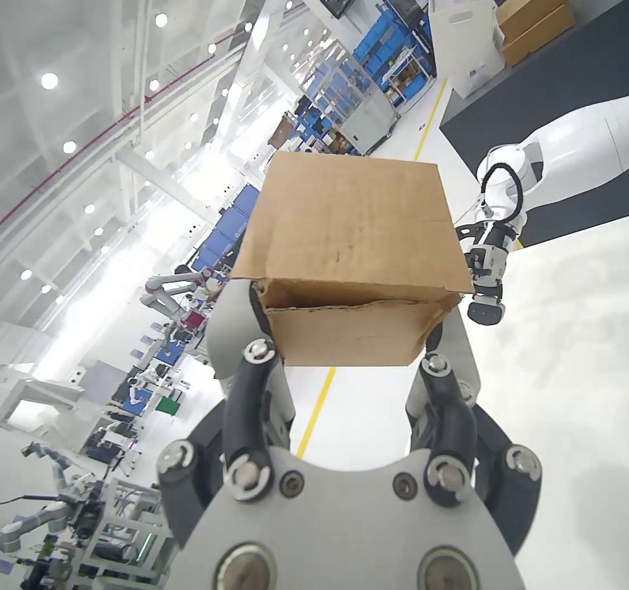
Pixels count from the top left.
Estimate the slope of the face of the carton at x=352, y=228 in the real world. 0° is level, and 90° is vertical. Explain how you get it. Normal (right, down, forward): x=-0.04, y=-0.55, z=-0.83
Up: x=-0.77, y=-0.55, z=-0.33
Result: 53 deg
